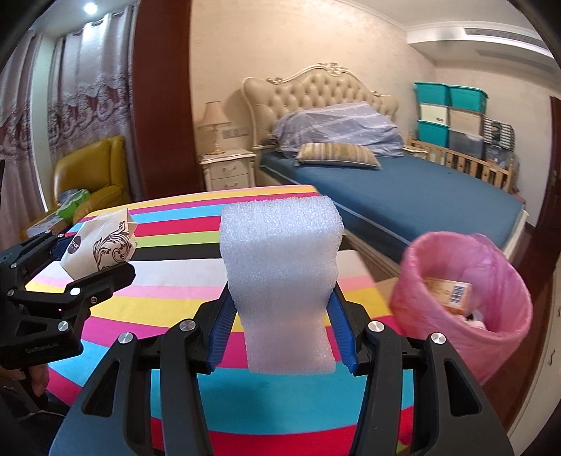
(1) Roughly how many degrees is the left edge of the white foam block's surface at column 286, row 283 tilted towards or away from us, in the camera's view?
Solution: 0°
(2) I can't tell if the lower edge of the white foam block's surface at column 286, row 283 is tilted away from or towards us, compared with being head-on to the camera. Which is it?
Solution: Away from us
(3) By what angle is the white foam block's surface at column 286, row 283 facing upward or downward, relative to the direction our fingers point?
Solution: Downward by 6°
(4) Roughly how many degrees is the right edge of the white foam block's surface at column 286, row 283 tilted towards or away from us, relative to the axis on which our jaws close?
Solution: Towards us by 1°
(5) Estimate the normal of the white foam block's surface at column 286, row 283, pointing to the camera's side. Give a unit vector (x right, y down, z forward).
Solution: [-0.02, 0.34, -0.94]
